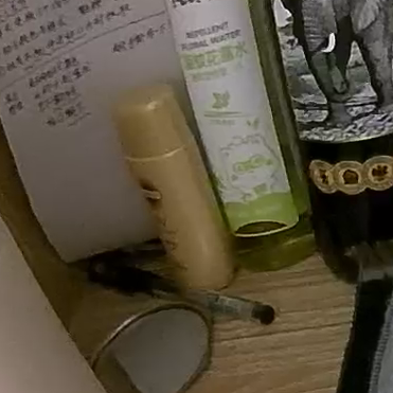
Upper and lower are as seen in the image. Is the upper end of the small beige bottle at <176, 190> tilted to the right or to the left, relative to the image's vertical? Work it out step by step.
Ends: upper <140, 85>; lower <218, 293>
Result: to the left

